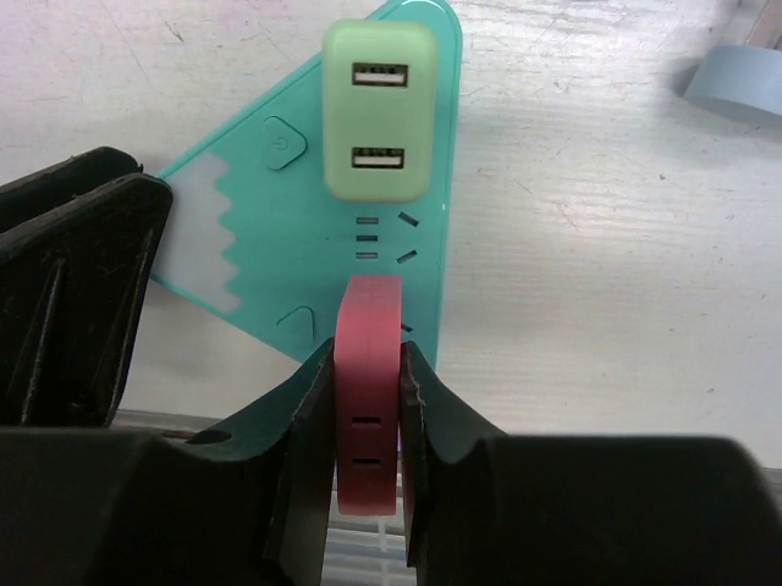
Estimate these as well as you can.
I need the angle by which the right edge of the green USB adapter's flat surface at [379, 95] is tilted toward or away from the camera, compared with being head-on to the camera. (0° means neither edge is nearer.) 0 degrees.
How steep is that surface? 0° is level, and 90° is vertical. 11 degrees.
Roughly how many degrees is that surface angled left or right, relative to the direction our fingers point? Right by 2 degrees.
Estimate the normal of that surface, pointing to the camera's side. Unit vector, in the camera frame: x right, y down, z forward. (0.02, 0.27, -0.96)
